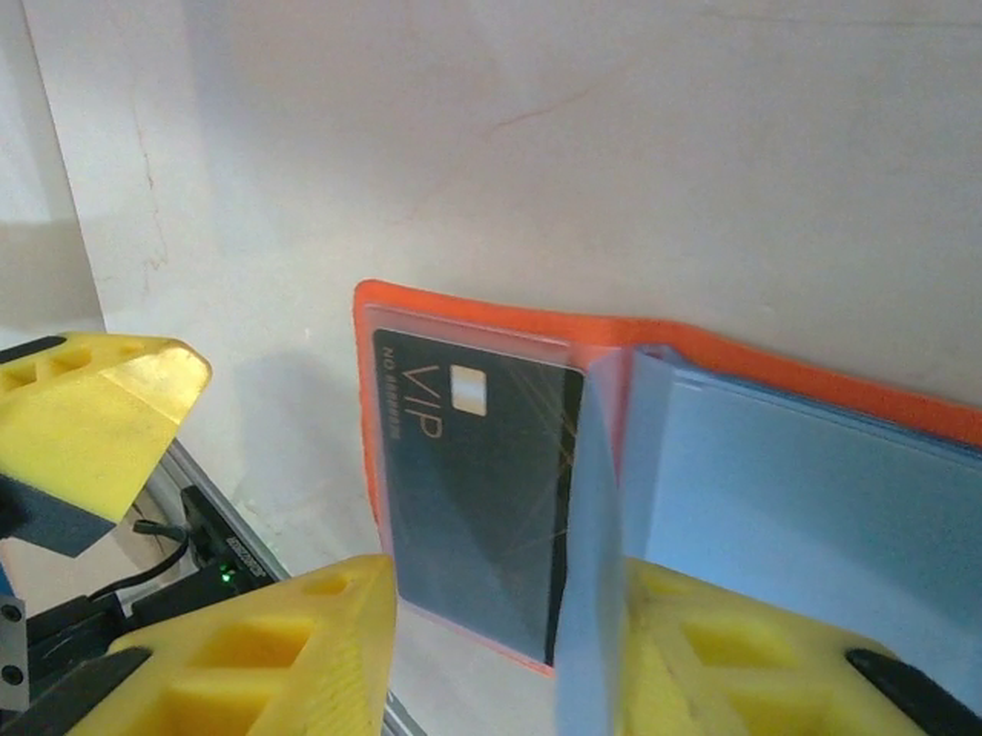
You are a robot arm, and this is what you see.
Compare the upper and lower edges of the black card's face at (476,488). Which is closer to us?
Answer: Upper
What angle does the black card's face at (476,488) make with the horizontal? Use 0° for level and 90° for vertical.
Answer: 14 deg
